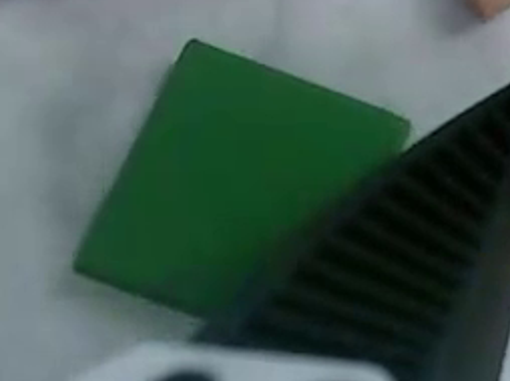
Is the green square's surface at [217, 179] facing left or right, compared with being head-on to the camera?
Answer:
Left.
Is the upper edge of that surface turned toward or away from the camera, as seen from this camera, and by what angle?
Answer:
0°.
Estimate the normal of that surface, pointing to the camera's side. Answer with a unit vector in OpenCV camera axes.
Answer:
[-0.27, 0.01, -0.96]
